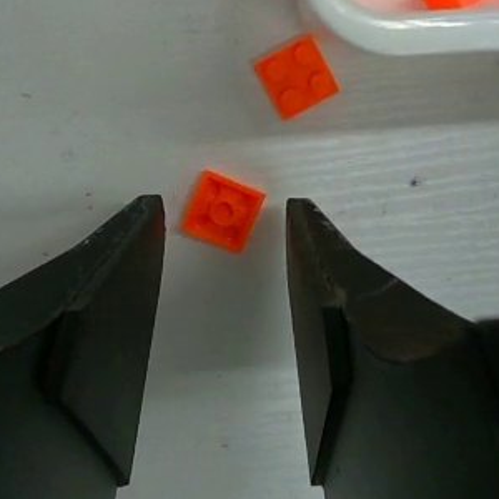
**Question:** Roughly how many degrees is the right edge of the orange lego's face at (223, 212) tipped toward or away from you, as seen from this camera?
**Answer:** 2 degrees away

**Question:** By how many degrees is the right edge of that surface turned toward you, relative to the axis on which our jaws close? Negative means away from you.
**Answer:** -5

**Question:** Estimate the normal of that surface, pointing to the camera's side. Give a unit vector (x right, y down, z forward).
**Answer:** (0.07, 0.19, -0.98)

